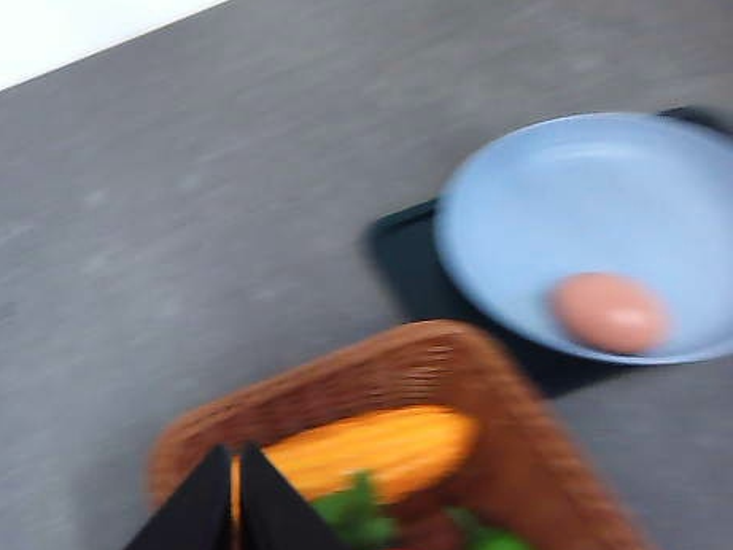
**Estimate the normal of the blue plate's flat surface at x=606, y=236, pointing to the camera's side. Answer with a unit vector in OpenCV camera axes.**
x=-0.04, y=-0.60, z=-0.80

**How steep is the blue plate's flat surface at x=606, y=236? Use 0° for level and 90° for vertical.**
1°

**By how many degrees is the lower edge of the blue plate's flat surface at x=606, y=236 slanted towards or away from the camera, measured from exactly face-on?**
Towards the camera by 41°

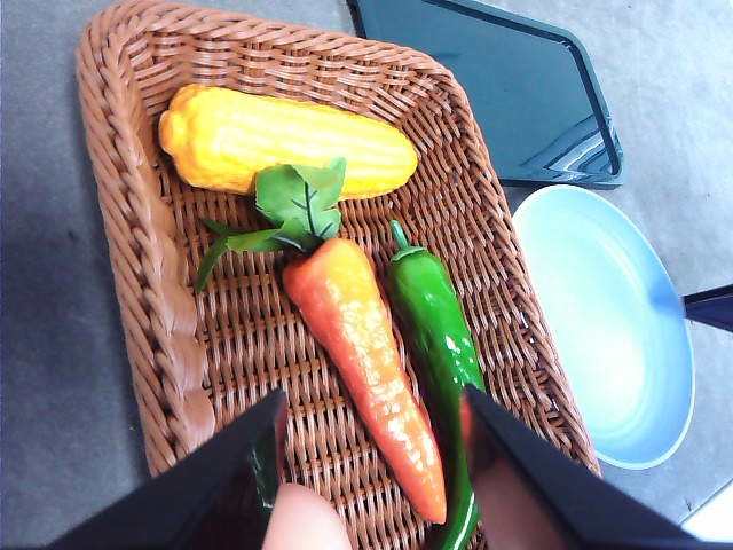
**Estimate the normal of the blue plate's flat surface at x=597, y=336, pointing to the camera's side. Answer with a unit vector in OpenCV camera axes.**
x=0.49, y=-0.31, z=-0.81

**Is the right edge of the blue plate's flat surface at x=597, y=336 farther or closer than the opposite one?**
Farther

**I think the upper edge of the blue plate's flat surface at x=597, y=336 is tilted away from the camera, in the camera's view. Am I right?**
Yes

